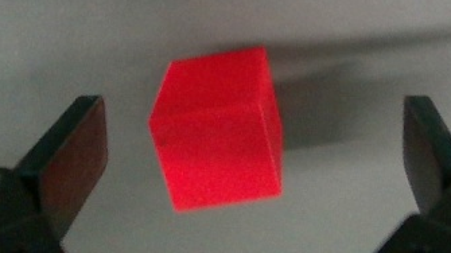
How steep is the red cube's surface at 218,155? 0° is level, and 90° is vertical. 2 degrees
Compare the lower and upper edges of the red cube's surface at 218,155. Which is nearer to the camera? the upper edge
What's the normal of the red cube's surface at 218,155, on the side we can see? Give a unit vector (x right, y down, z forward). x=-0.07, y=0.54, z=-0.84
